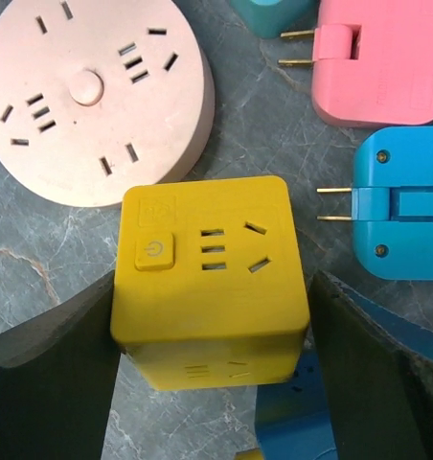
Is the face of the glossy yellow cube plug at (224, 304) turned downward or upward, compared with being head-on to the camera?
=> up
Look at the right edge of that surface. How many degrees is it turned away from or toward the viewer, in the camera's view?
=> toward by 4 deg
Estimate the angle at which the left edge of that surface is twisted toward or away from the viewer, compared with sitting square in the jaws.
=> away by 4 deg
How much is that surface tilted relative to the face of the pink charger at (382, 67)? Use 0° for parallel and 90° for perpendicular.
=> 30 deg
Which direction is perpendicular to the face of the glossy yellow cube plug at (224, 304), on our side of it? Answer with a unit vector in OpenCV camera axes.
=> x=-0.08, y=-0.45, z=-0.89
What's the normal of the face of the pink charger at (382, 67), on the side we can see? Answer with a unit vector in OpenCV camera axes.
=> x=-0.14, y=0.05, z=-0.99
